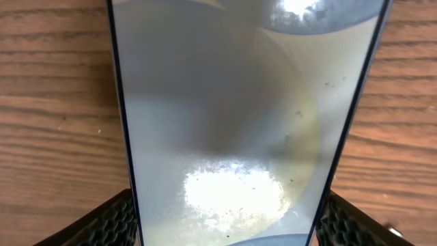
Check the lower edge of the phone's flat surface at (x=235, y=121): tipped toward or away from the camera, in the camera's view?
away

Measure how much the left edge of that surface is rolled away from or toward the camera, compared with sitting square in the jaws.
away by 1 degree

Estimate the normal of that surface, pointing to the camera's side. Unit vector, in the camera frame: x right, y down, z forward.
[-0.02, 0.44, -0.90]

